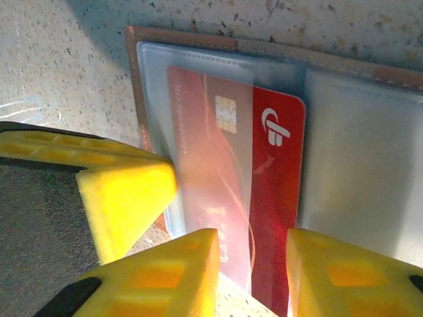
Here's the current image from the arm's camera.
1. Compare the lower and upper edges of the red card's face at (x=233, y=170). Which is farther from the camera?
The lower edge
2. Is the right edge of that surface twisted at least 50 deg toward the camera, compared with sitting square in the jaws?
No
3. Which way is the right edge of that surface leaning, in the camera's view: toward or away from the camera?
Toward the camera
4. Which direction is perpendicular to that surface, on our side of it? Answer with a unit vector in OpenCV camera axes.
x=-0.71, y=0.36, z=-0.60
